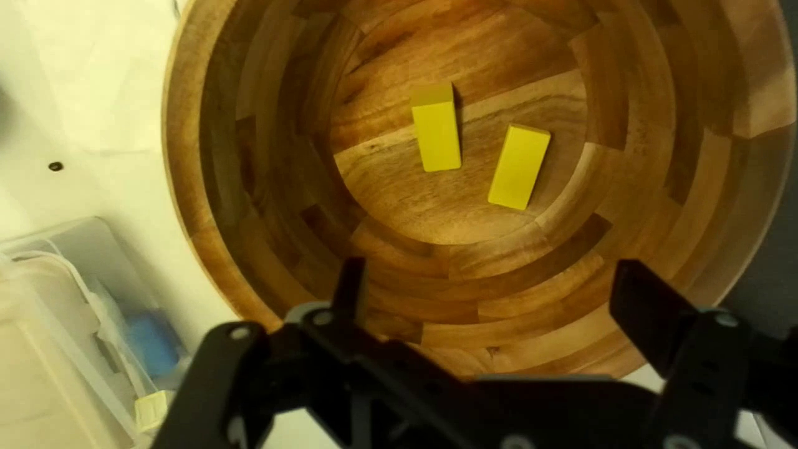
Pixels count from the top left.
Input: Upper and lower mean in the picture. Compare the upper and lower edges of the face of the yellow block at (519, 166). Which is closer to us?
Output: upper
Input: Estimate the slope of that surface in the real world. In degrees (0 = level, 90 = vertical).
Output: 4°
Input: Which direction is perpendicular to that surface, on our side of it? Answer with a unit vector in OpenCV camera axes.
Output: (-0.22, 0.41, -0.88)
